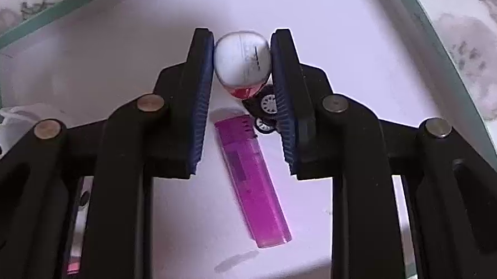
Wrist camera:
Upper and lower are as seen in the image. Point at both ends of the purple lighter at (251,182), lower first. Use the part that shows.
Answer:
(273,246) and (230,117)
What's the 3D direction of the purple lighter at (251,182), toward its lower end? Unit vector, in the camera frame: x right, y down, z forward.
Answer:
[0.29, 0.96, 0.04]
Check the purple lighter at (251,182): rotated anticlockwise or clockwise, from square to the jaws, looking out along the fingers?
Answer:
anticlockwise
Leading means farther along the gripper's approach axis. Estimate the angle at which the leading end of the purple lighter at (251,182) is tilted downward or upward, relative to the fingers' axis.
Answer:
45 degrees up
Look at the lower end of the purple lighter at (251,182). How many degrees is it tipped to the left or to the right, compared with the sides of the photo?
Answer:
19 degrees right
